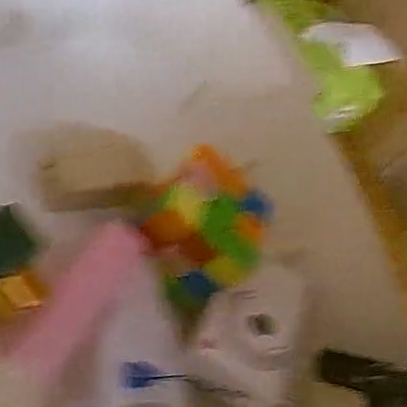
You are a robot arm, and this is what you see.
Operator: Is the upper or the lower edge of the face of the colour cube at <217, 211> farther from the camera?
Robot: Upper
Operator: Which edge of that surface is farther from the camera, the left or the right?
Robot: Right
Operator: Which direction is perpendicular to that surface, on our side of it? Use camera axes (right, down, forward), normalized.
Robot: [0.60, -0.42, -0.68]
